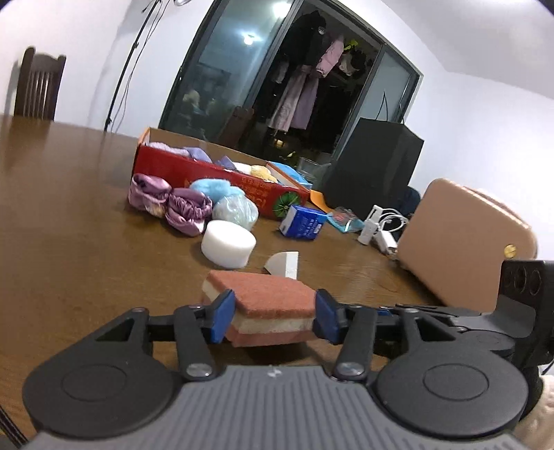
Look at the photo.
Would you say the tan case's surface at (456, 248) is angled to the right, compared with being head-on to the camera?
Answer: no
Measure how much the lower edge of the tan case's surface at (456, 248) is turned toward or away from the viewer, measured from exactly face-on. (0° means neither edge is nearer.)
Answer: toward the viewer by 11 deg
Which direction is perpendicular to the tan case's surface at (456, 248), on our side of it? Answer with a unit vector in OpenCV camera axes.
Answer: x=-0.87, y=-0.23, z=-0.43
